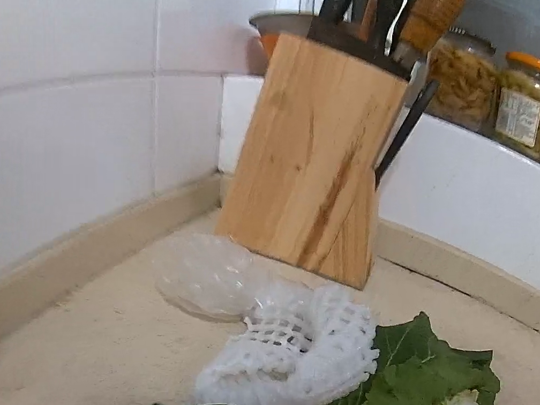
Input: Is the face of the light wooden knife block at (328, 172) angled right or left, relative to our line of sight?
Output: Left
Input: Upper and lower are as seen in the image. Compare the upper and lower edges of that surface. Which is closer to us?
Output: The upper edge
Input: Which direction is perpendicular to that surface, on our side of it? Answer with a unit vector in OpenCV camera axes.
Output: x=-0.34, y=0.25, z=-0.90
